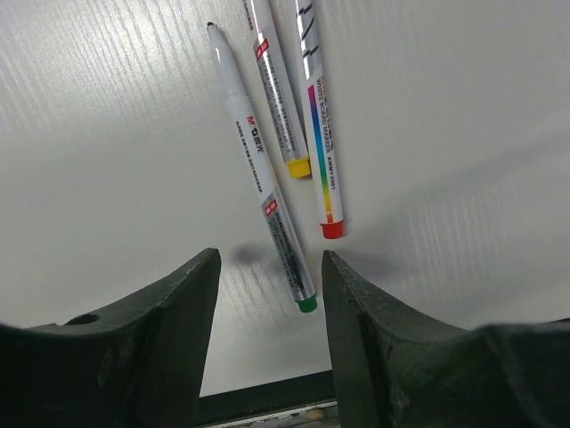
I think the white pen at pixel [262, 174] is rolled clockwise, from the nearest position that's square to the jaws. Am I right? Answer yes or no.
No.
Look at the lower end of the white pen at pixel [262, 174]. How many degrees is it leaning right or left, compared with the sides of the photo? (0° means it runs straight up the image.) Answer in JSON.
{"direction": "right", "degrees": 19}
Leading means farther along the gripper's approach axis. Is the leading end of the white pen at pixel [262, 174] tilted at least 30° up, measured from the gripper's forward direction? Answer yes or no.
Yes.
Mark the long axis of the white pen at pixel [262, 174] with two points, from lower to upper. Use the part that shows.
[310, 311] and [209, 22]
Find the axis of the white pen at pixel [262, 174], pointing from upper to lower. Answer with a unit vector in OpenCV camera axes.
(0.32, 0.93, 0.20)
